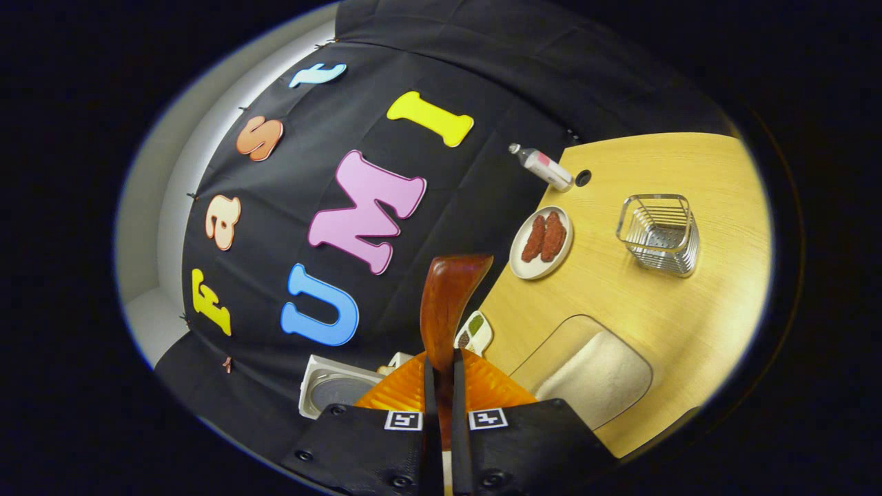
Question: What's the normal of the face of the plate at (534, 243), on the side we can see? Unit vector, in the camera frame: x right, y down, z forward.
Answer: x=-0.91, y=-0.33, z=-0.25

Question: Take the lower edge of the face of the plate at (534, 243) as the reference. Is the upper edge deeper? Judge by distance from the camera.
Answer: Yes.

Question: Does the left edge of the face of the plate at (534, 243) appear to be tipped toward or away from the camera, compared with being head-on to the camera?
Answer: Away.

